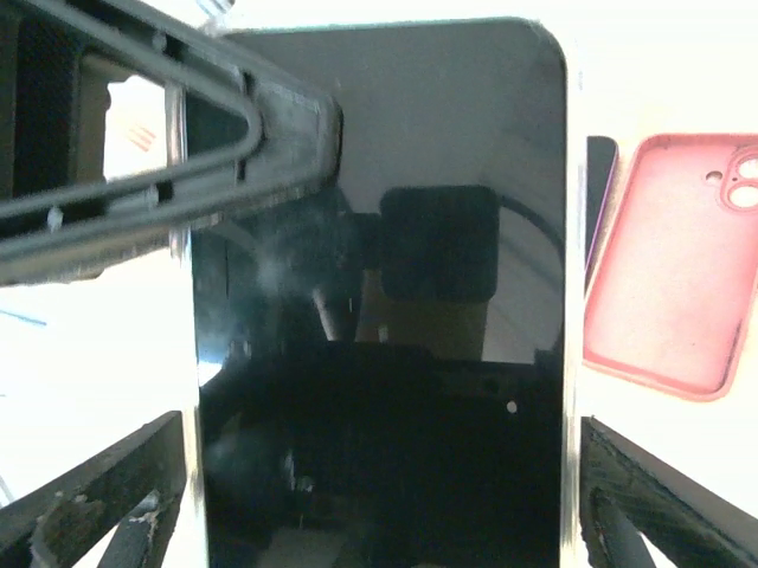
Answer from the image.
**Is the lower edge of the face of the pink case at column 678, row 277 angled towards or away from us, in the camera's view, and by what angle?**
Towards us by 23°.

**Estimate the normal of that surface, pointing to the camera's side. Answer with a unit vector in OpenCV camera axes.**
[-0.48, -0.37, -0.79]

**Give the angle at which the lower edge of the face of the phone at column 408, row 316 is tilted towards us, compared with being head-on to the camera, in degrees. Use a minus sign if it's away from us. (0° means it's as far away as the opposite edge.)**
-7

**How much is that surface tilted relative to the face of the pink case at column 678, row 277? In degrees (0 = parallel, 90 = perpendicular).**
35°.

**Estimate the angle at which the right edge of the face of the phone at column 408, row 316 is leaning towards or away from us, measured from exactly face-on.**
Towards us by 3°.

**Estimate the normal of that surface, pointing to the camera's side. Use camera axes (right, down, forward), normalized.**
[-0.12, 0.05, -0.99]

